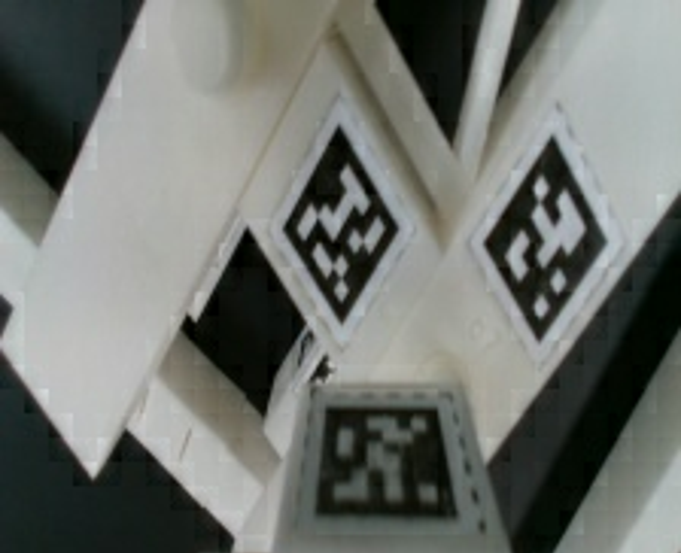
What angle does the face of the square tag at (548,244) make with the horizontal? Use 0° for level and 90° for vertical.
8°.
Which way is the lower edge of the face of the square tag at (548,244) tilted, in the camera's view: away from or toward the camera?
Away.
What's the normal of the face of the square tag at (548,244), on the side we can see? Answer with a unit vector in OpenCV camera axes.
(-0.05, 0.19, -0.98)
